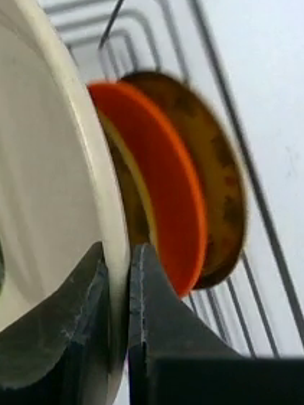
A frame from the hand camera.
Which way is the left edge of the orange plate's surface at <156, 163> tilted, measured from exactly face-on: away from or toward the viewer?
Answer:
away from the viewer
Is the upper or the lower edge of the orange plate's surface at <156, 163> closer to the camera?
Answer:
the upper edge
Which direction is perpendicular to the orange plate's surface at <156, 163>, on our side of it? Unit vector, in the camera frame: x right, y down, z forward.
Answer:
(-0.67, 0.21, -0.72)
